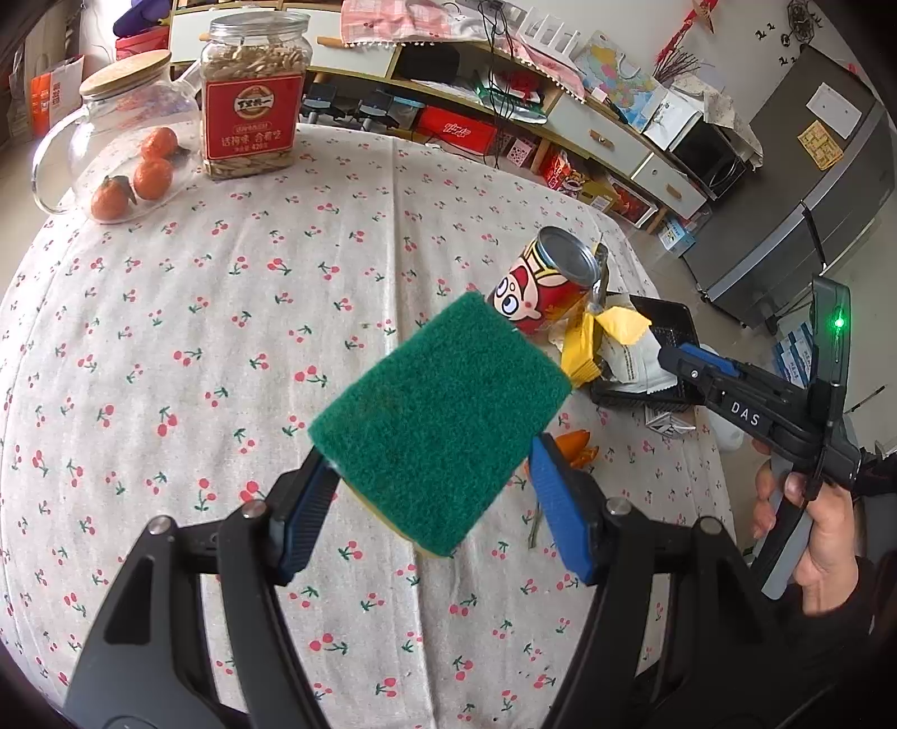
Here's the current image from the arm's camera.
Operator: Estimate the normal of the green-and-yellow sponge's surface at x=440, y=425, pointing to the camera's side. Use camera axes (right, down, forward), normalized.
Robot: x=0.31, y=-0.43, z=-0.85
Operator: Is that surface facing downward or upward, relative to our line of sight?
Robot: Upward
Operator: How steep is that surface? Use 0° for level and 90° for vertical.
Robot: 5°
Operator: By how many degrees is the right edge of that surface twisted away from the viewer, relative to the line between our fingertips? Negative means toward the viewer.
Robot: 15
